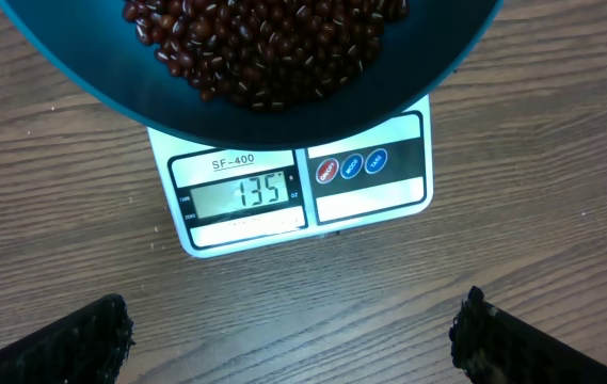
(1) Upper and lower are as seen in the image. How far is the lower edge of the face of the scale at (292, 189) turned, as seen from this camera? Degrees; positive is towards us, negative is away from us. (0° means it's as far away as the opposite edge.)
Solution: -17
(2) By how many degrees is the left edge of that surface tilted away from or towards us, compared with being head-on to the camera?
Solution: towards by 6 degrees
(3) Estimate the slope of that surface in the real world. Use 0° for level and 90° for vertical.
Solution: 7 degrees
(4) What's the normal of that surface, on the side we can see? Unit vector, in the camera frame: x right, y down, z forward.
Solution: x=0.13, y=0.29, z=-0.95
